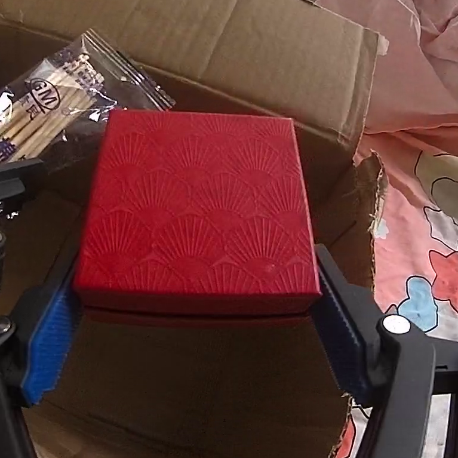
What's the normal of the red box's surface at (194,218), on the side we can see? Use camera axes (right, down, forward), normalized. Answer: (0.12, -0.44, -0.89)
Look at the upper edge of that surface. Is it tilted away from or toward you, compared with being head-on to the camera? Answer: away
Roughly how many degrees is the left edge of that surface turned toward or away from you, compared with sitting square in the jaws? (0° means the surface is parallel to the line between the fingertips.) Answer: 2 degrees toward
